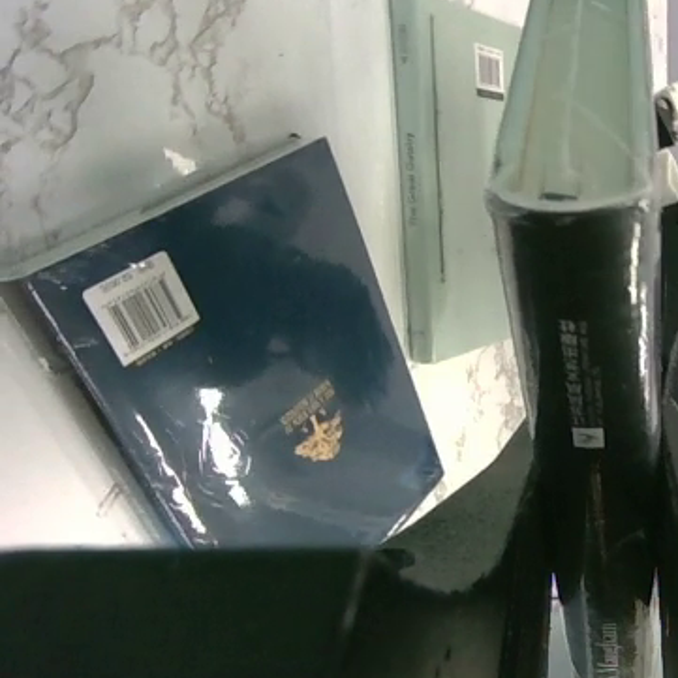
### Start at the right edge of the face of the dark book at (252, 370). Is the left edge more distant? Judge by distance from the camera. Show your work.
Normal (right, down, forward): [0.71, 0.07, -0.70]
Result: No.

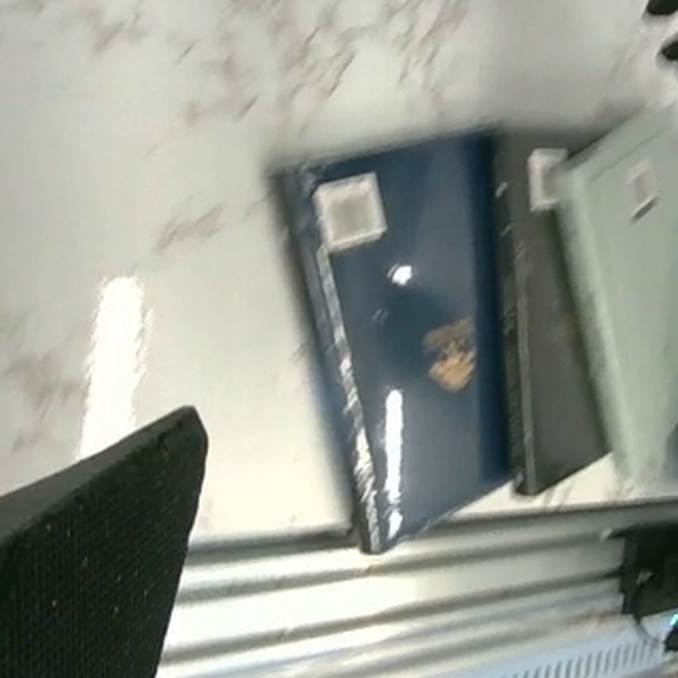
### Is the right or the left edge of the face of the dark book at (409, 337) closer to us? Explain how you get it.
Normal (right, down, forward): [0.51, 0.11, -0.85]
Result: Left.

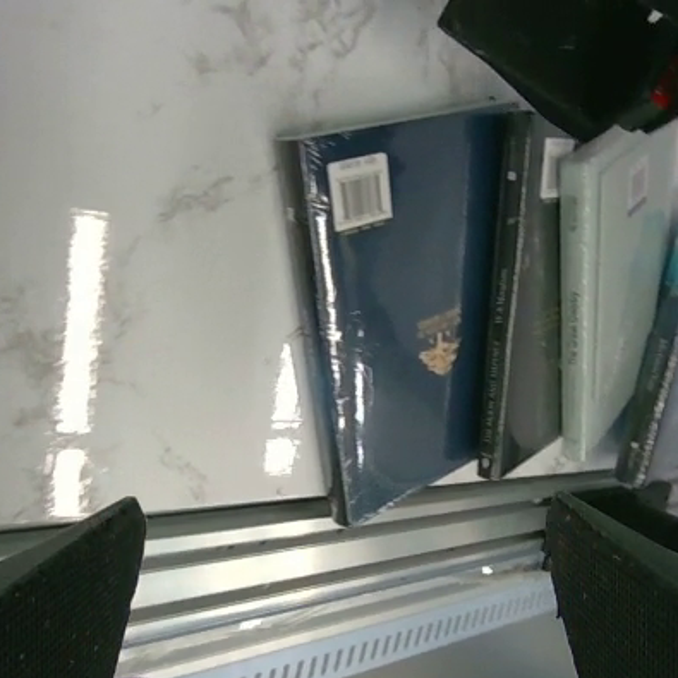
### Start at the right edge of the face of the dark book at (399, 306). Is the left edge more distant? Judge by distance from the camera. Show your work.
Normal (right, down, forward): [0.59, 0.23, -0.77]
Result: No.

